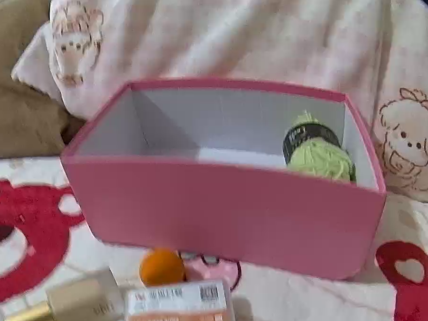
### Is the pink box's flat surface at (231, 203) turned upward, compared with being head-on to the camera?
No.

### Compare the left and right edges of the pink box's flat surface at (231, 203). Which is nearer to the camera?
Right.

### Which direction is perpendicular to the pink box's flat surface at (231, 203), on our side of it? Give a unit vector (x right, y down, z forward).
[-0.16, 0.54, -0.82]

